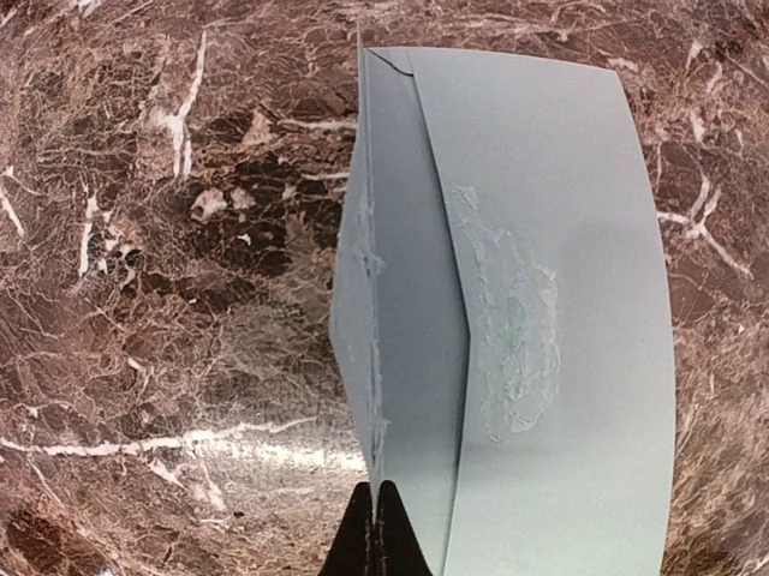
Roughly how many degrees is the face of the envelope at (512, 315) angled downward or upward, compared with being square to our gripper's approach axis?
22° upward

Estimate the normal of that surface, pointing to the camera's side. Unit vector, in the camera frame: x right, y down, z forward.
(-0.01, 0.05, -1.00)

